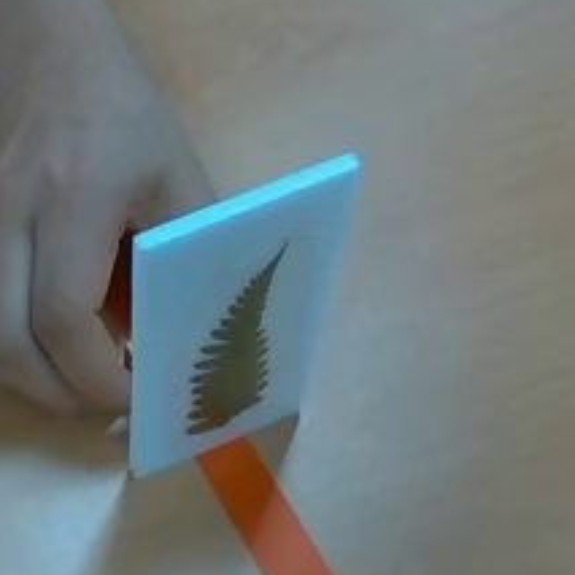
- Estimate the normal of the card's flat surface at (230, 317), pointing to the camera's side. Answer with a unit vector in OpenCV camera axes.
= x=0.54, y=0.67, z=-0.51
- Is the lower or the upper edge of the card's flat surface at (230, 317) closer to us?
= upper
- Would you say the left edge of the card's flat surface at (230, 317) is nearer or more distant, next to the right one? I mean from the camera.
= nearer
